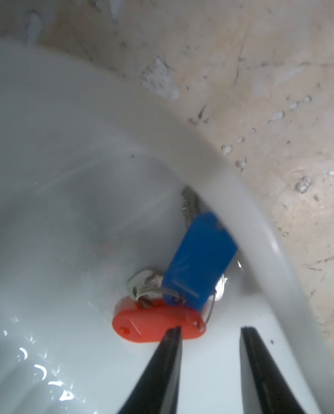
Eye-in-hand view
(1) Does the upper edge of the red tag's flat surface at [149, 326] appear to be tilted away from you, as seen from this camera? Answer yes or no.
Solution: no
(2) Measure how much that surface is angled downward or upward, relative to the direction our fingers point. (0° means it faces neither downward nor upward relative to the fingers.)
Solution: 3 deg upward
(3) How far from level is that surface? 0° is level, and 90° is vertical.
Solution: 7 deg
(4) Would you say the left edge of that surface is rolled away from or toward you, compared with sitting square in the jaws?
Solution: away from me
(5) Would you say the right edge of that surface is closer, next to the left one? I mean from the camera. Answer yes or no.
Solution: yes
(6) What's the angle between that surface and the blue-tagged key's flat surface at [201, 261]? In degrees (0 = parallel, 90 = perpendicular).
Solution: 14 deg
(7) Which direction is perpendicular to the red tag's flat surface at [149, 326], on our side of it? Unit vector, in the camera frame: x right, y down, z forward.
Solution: (-0.33, 0.40, -0.85)
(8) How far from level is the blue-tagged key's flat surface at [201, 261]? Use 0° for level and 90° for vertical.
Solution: 8 deg
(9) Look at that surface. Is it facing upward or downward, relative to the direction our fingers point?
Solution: upward
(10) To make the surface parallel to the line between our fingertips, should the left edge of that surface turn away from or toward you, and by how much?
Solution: turn it 3 deg toward me
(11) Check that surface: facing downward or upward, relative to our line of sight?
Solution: downward
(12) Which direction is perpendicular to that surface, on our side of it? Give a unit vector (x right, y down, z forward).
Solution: (-0.26, 0.18, -0.95)
